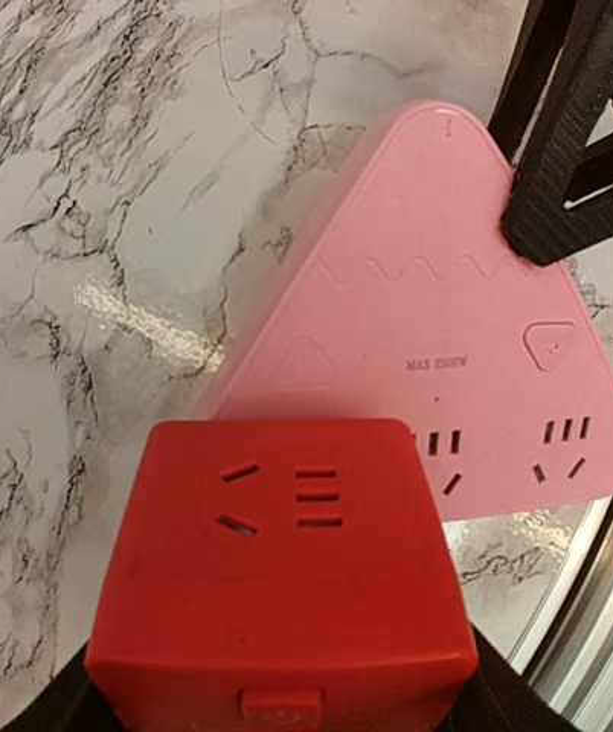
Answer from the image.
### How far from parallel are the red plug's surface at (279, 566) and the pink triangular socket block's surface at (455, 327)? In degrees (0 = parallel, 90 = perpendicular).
80 deg

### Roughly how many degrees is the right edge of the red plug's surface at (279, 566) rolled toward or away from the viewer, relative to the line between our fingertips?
away by 1 deg

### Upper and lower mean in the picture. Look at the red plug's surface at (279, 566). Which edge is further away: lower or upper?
upper

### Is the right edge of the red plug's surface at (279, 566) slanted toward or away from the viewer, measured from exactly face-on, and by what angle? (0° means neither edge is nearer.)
0 deg

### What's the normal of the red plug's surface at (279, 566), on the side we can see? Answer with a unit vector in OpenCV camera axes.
x=0.02, y=-0.87, z=-0.50

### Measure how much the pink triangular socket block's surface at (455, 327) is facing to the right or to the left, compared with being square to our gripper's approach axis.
left by 1 deg

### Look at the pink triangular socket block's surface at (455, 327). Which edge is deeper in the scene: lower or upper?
lower

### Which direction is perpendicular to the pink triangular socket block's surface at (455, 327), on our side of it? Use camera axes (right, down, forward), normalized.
x=0.03, y=0.34, z=-0.94

